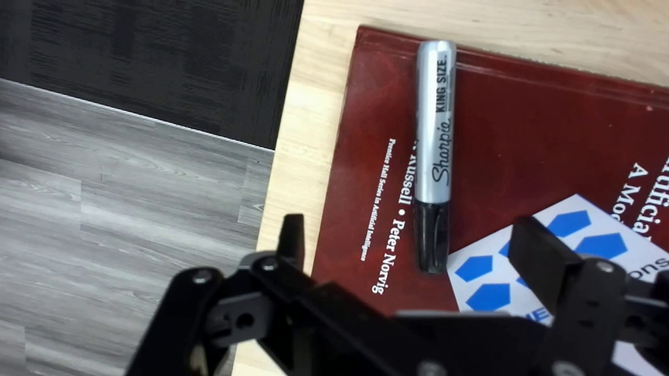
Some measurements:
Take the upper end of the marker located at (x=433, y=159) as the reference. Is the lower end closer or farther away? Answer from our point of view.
Farther away.
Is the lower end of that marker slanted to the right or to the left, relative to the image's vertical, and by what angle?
To the left by 2°.
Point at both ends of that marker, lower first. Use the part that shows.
(x=430, y=273) and (x=437, y=40)
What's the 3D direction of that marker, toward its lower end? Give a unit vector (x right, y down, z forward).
x=0.05, y=0.95, z=0.32
